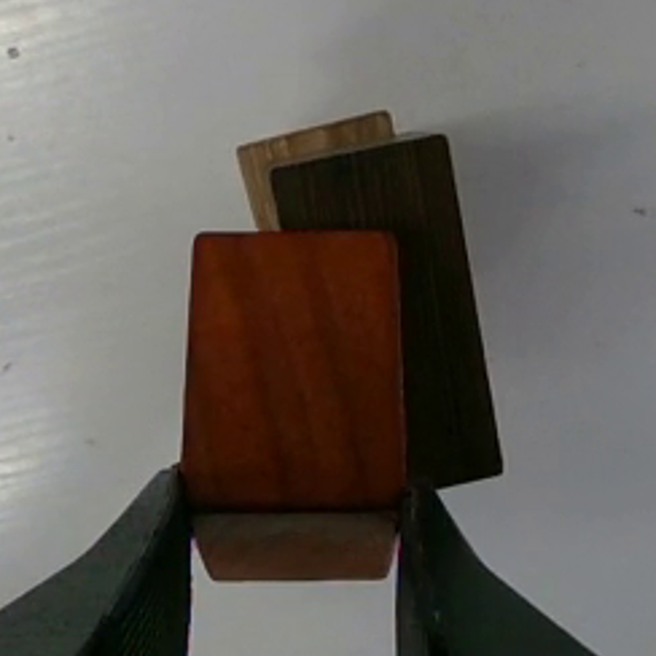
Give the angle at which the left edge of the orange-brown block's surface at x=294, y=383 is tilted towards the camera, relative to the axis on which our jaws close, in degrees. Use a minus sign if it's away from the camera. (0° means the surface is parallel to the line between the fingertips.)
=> 3
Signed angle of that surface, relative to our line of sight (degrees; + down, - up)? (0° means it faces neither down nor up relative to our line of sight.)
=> -20
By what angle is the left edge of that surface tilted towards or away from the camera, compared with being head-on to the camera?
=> 0°
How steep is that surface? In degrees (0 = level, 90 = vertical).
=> 35°
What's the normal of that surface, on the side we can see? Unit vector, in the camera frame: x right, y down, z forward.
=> [0.03, -0.39, -0.92]
